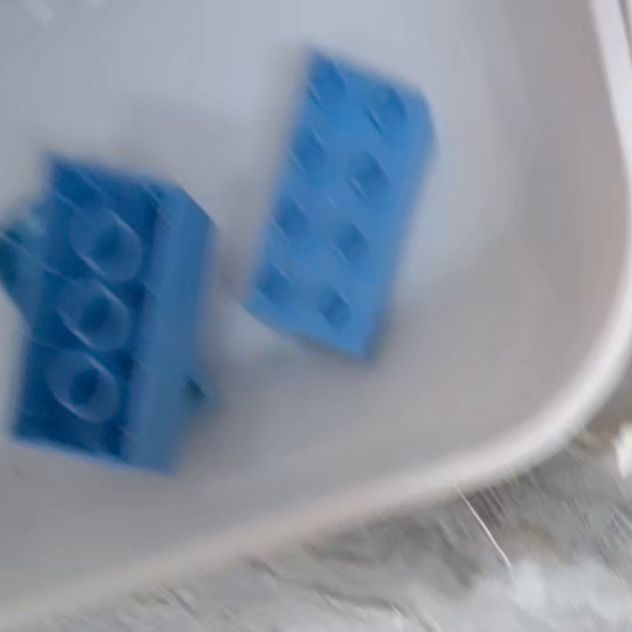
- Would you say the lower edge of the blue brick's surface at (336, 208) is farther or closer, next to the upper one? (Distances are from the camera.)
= closer
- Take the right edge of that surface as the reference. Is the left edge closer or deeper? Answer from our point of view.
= deeper
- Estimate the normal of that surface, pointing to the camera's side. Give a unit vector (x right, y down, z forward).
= [-0.28, -0.19, -0.94]
